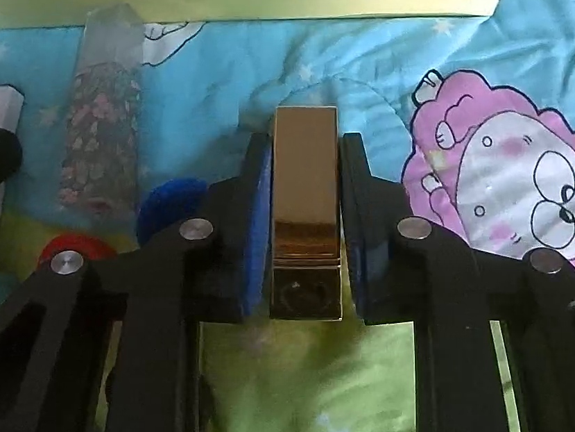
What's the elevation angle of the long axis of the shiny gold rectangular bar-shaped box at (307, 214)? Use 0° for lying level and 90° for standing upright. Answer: 1°
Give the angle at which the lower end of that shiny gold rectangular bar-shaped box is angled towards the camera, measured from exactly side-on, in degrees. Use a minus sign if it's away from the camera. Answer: 15
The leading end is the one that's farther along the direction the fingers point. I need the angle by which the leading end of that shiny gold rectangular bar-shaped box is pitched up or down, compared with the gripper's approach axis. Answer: 37° up
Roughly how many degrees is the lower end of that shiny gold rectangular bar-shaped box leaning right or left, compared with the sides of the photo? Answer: 1° right
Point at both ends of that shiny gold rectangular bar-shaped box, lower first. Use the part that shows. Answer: (308, 320) and (305, 106)
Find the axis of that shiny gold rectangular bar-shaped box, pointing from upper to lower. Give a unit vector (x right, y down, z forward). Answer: (-0.01, 0.97, -0.23)
